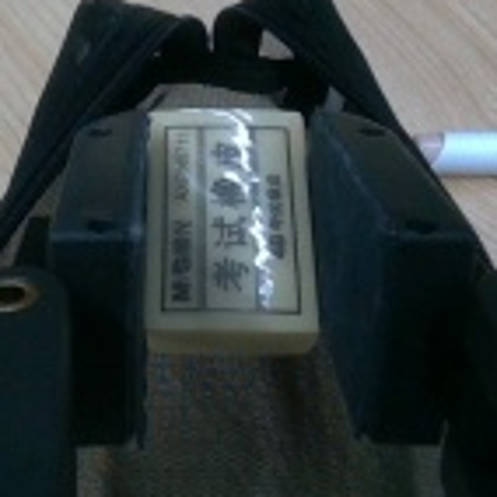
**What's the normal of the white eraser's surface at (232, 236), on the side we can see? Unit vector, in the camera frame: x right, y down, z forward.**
[0.15, -0.41, -0.90]

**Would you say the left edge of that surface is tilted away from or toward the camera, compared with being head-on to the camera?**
Toward the camera

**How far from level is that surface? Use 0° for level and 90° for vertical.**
6°

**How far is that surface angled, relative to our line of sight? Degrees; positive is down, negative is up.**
-25

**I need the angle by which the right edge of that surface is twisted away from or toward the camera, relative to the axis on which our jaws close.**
Away from the camera by 2°

